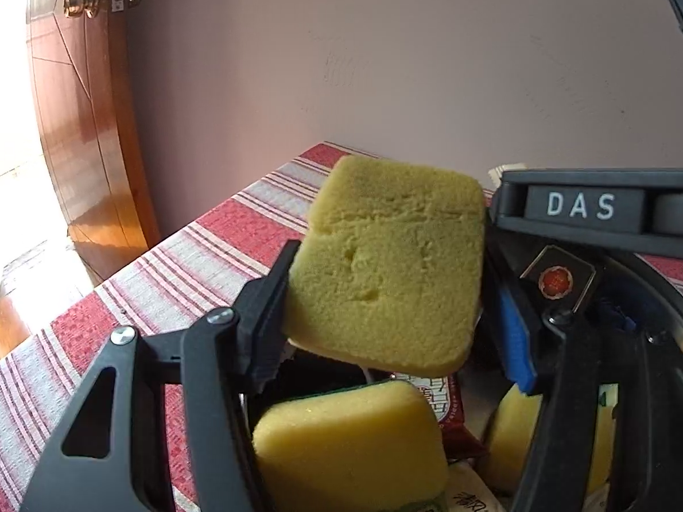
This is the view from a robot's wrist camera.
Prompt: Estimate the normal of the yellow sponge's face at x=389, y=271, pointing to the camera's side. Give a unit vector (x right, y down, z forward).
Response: (-0.12, -0.25, -0.96)

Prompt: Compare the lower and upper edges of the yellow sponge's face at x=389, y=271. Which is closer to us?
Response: lower

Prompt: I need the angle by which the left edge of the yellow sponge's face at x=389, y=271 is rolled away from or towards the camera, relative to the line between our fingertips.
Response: 0°

